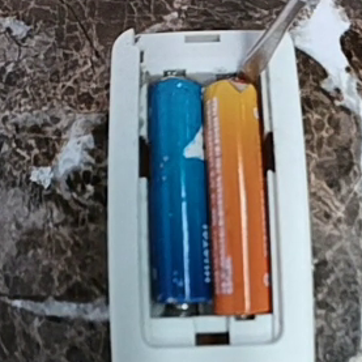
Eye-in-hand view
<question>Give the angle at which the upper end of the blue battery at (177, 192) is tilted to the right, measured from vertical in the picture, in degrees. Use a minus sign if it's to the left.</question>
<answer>-2</answer>
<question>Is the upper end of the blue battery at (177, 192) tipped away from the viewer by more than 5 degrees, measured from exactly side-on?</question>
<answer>Yes.</answer>
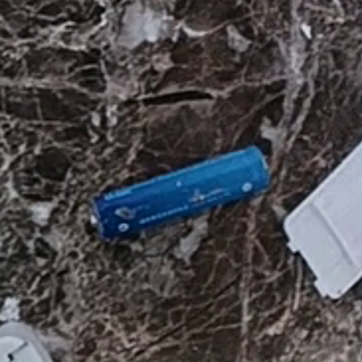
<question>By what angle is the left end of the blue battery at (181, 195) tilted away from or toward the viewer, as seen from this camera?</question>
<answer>Toward by 11 degrees.</answer>
